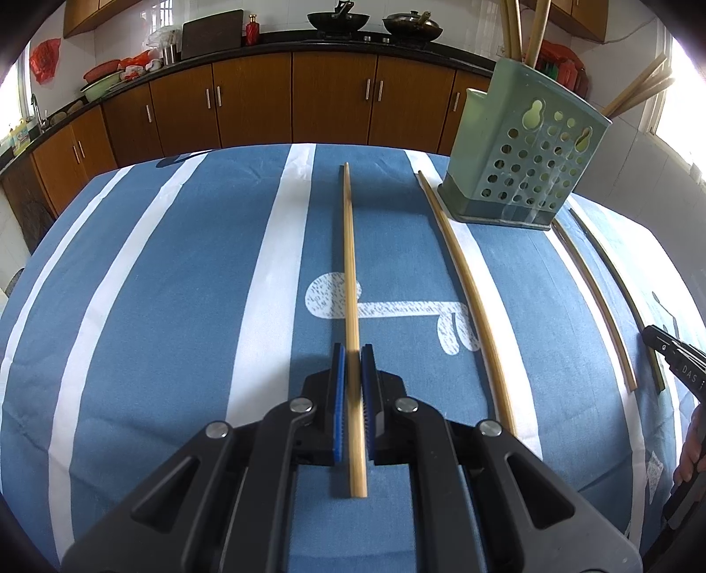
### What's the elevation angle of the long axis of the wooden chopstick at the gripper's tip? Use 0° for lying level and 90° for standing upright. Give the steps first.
Ends: upper [346, 162]; lower [358, 497]
Axis, lower to upper (right, down, forward): (-0.03, -0.78, 0.63)
Up: (0.09, -0.62, -0.78)
Result: 1 deg

